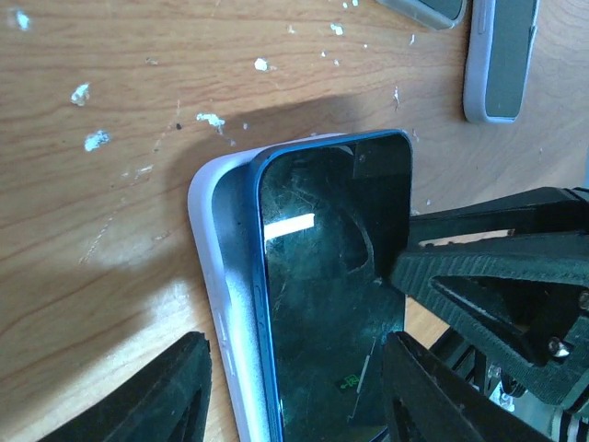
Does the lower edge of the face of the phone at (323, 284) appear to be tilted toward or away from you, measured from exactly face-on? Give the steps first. Normal (right, down, forward): x=0.59, y=0.21, z=-0.78
Result: away
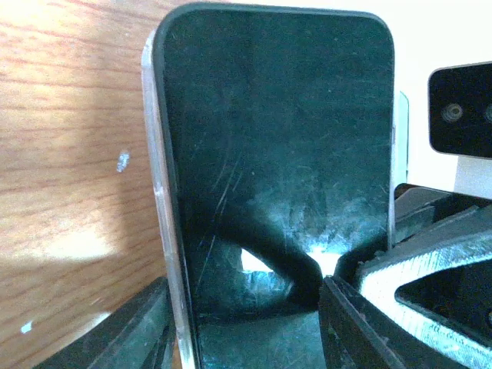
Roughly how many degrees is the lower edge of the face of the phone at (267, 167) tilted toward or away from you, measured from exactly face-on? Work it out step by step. Normal (right, down, forward): x=0.28, y=0.14, z=-0.95
Result: away by 5°
